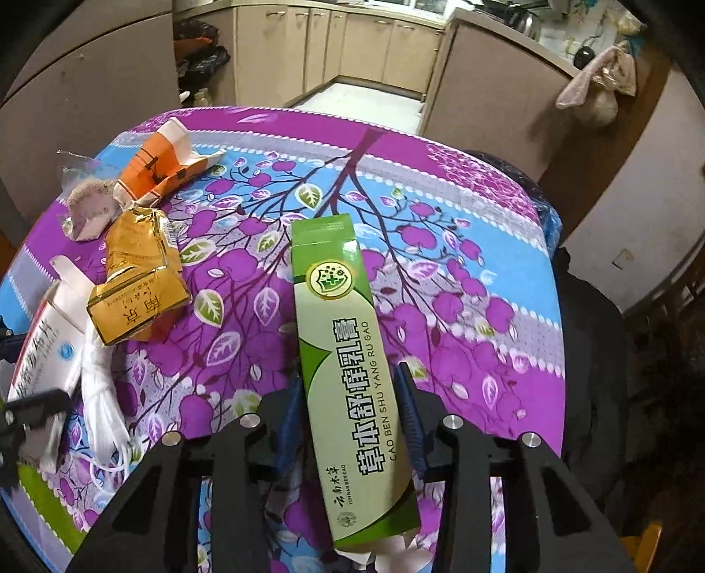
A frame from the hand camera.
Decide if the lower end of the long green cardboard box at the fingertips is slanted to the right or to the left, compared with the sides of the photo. To the right
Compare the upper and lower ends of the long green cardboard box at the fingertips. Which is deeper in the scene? The upper end
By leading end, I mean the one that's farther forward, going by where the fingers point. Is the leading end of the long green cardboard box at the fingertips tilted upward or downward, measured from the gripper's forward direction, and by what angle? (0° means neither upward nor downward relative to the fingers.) 41 deg upward
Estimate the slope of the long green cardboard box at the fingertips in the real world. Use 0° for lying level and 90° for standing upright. 6 deg
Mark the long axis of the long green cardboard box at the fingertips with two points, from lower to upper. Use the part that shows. (381, 549) and (318, 217)
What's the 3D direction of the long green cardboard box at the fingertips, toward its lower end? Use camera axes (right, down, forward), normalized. (0.18, 0.79, -0.59)
